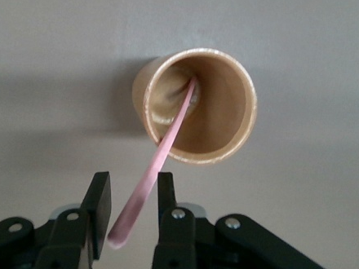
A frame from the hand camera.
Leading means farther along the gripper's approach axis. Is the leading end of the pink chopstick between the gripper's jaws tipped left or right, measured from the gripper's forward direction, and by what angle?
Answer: 15° right
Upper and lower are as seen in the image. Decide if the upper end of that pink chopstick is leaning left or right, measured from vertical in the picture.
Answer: Right
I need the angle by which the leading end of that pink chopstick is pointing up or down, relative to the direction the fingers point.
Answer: 5° up
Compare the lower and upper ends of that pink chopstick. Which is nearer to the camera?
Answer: The lower end
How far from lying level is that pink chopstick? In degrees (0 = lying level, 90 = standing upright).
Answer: 66°
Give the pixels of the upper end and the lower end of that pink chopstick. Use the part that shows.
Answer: (198,80) and (113,248)
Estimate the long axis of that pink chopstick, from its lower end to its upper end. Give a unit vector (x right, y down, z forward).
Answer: x=0.17, y=-0.37, z=0.91
